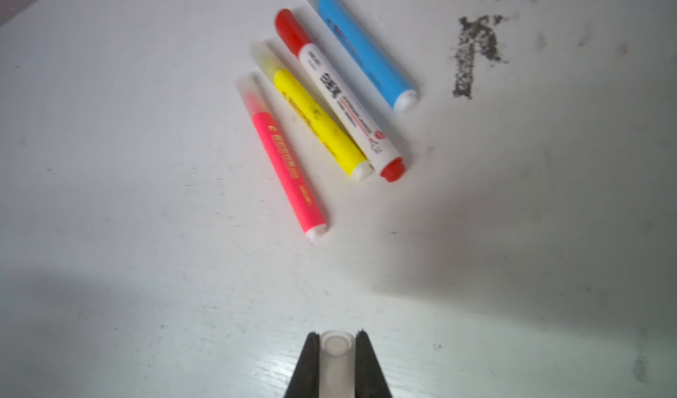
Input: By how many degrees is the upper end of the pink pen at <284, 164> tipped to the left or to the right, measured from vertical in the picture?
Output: 26 degrees to the left
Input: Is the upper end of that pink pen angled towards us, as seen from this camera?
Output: no
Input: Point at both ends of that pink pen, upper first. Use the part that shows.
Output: <241, 77> and <320, 238>
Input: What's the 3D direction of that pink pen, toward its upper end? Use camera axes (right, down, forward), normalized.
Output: (-0.48, -0.83, 0.29)
